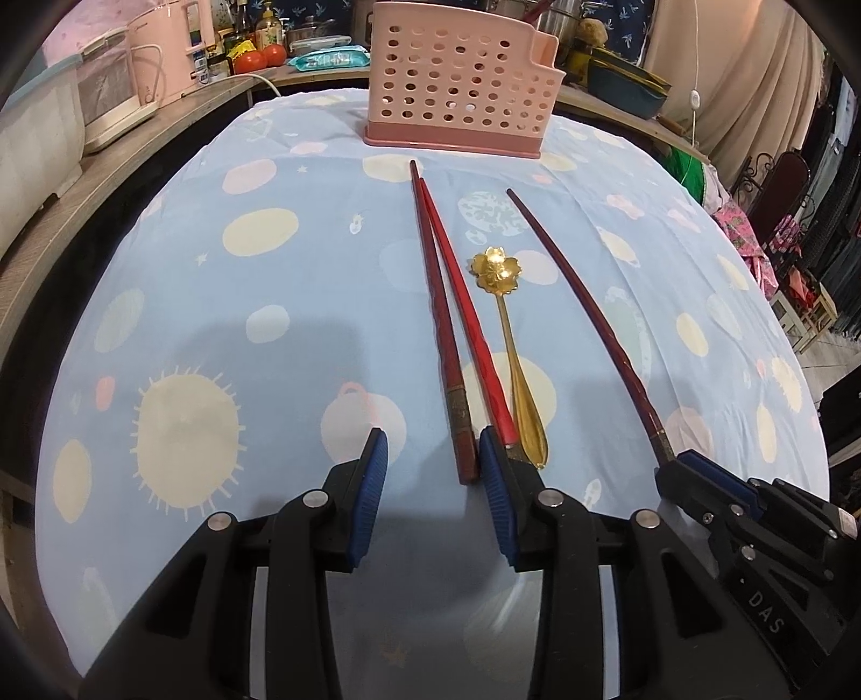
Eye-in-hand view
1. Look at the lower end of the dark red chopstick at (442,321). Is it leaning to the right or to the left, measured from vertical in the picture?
right
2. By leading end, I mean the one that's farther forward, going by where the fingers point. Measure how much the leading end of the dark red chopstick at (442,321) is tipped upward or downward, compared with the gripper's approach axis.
44° up
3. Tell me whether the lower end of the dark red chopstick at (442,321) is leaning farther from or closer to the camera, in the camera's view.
closer
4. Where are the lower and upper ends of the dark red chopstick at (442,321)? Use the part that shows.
(470,484) and (412,160)
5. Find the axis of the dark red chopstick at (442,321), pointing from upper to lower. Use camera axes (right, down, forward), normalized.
(0.12, 0.85, -0.51)
